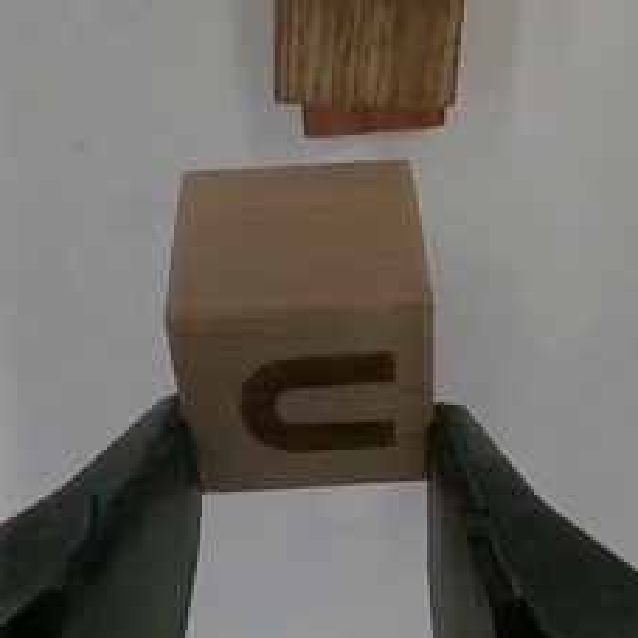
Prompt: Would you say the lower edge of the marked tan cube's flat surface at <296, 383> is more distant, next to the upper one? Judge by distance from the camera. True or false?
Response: True.

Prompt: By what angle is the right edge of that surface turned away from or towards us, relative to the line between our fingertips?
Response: Away by 3 deg.

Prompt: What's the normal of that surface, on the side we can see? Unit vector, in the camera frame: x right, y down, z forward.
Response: x=0.02, y=0.58, z=-0.82

